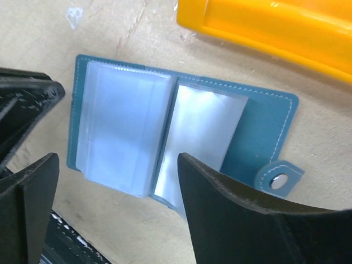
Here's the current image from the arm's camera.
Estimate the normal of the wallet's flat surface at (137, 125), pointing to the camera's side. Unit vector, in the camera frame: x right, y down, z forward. x=-0.24, y=0.20, z=-0.95
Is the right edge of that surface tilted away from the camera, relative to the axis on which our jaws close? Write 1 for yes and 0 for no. 0
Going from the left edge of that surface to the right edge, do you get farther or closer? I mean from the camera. closer
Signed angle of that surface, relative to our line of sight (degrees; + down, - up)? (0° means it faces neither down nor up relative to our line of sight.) 11
